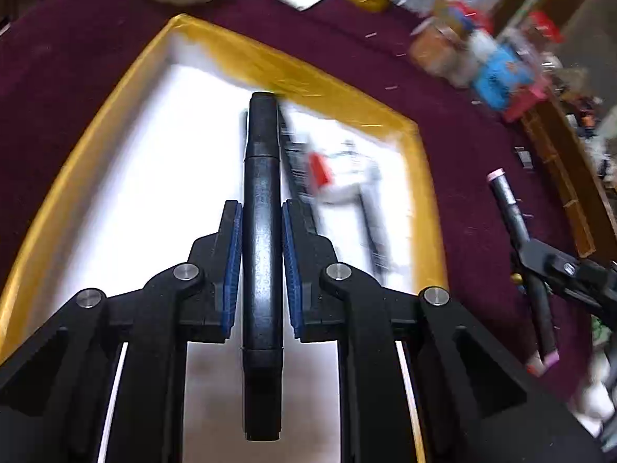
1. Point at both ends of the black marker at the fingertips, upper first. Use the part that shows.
x=261, y=92 and x=263, y=440
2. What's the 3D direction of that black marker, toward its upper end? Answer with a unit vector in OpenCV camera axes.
x=-0.08, y=-0.94, z=0.32
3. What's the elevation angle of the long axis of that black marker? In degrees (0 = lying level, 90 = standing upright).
3 degrees
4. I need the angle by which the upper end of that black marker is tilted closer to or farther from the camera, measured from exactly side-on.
17 degrees farther
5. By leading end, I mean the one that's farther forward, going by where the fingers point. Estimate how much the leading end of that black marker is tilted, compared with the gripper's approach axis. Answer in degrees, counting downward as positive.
-37
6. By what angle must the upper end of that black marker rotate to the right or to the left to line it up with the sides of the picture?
0 degrees
